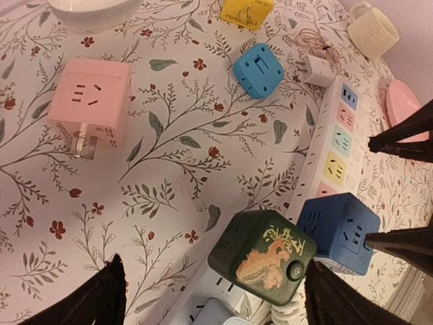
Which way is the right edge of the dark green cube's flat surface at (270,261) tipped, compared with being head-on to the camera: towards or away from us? away
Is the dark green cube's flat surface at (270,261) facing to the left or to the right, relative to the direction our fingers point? right
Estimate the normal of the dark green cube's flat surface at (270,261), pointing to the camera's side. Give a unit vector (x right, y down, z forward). (0.30, -0.23, -0.93)
